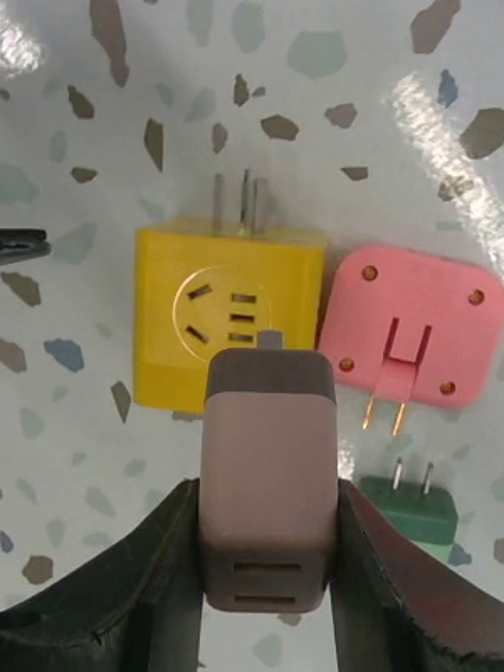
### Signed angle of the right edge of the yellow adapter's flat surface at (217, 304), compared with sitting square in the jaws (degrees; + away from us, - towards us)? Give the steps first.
Normal (right, down, forward): x=-0.12, y=0.23, z=-0.97
Line between the fingertips: x=1.00, y=0.00, z=-0.03
Result: -5

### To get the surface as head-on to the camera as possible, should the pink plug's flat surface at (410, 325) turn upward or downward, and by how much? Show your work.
Normal (right, down, forward): x=-0.13, y=0.24, z=-0.96
Result: turn it up by 13°

